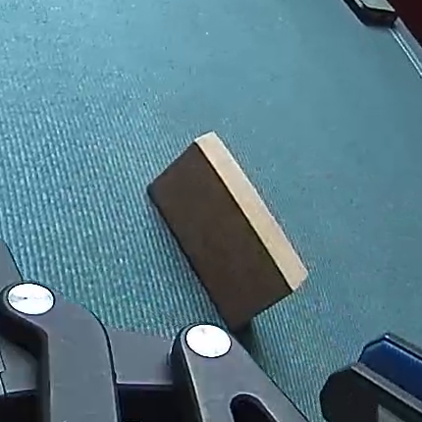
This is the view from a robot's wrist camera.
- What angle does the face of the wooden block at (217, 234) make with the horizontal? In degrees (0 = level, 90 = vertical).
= 84 deg
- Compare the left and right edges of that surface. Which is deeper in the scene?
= The left edge
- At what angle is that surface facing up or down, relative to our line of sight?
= Down by 19 deg
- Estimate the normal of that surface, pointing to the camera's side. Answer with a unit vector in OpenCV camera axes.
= [-0.48, 0.26, -0.84]
